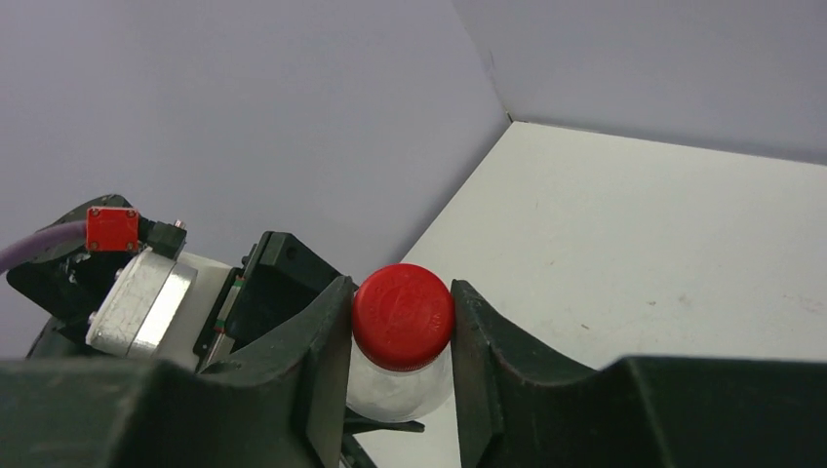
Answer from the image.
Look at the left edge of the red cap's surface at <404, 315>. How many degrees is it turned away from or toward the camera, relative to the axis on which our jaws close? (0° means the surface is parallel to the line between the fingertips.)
0 degrees.

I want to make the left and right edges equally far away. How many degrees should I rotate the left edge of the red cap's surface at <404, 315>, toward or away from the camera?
0 degrees.

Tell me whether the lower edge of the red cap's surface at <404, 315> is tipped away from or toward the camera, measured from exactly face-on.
Toward.

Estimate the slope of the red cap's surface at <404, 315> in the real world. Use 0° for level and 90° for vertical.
33 degrees.

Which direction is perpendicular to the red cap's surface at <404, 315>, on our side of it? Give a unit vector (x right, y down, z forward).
[0.02, -0.49, -0.87]

